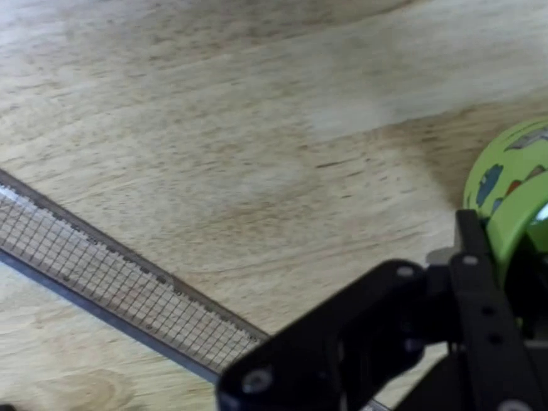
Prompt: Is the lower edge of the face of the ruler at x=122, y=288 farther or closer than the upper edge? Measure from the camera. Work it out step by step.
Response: Normal (right, down, forward): (-0.23, 0.37, -0.90)
Result: Farther.

